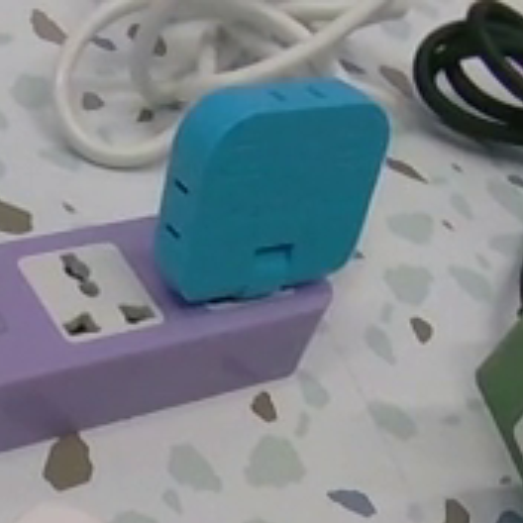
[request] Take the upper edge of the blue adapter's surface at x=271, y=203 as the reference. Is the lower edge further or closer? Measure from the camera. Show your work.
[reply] Normal (right, down, forward): (0.55, 0.51, -0.66)
Result: Further
